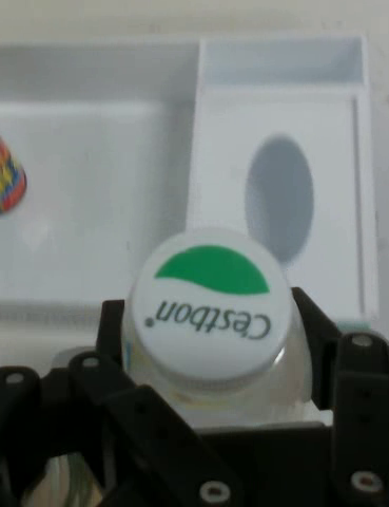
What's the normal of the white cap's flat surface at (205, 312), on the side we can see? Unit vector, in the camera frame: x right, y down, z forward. x=-0.05, y=-0.52, z=-0.85
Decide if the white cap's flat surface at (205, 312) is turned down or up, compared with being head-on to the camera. up
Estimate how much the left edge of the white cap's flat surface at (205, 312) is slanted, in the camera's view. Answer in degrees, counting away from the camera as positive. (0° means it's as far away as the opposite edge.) 2
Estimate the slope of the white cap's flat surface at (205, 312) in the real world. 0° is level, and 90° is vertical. 10 degrees
